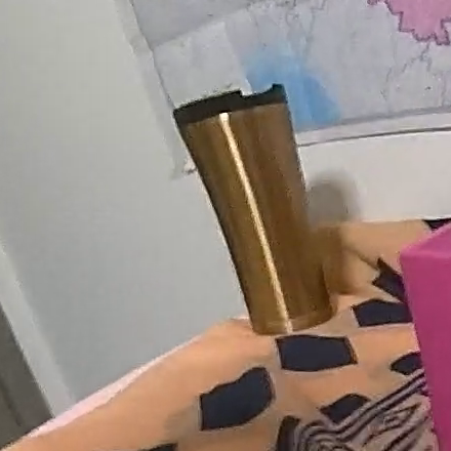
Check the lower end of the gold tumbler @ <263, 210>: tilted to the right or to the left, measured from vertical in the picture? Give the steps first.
Ends: lower <293, 331>; upper <230, 92>
Result: to the right
